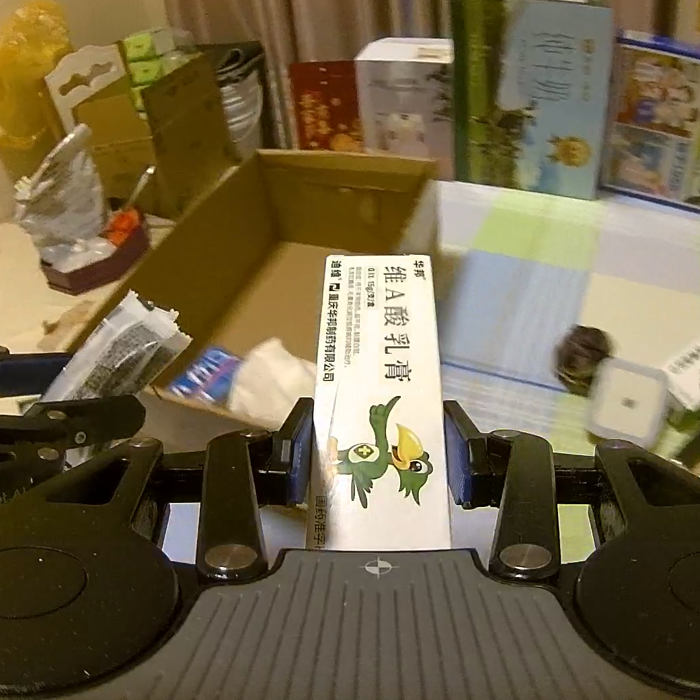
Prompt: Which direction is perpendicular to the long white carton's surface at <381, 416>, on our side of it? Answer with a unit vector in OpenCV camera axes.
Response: [-0.10, -0.56, -0.83]

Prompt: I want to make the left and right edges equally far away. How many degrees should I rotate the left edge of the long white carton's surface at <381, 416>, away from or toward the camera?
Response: Turn it toward the camera by 3°

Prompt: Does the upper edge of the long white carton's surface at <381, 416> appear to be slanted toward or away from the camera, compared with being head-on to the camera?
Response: Away

